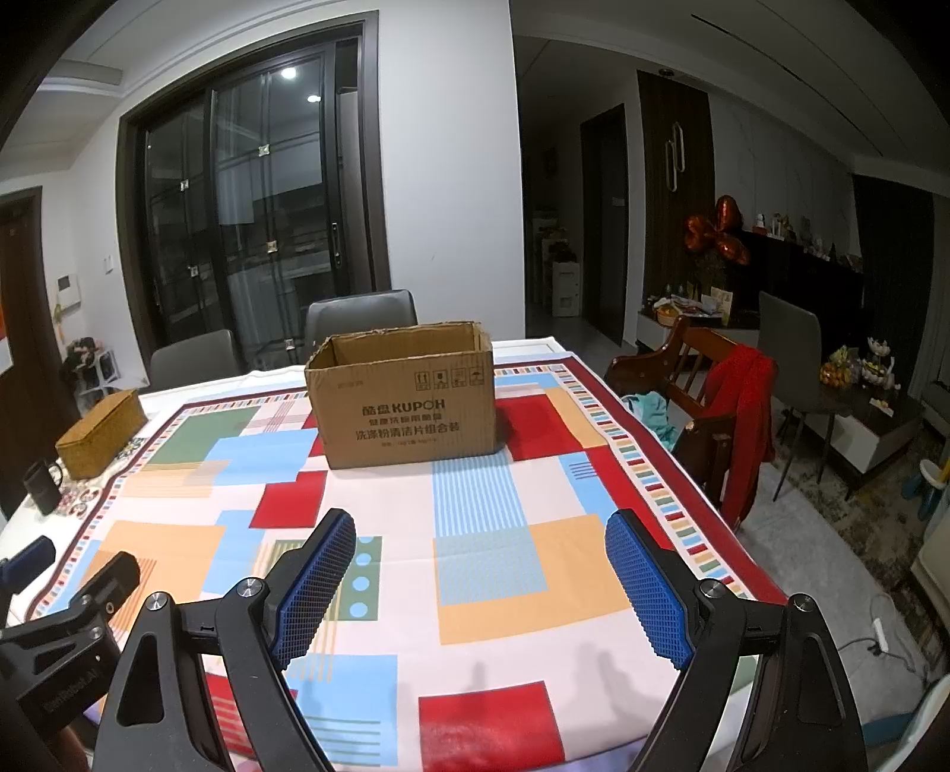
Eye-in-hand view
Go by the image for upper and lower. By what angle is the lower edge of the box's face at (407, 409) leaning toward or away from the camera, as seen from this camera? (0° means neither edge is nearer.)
29° away.
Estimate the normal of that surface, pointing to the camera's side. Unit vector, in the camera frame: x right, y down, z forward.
(0.11, 0.43, -0.90)
